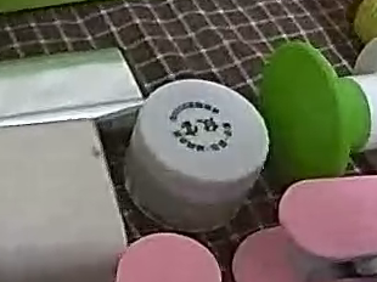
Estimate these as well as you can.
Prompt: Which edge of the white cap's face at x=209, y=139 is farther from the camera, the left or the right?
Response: right

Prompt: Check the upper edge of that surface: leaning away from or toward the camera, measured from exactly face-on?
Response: away

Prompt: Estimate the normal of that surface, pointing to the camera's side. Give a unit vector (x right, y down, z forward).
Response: (0.25, -0.59, -0.77)

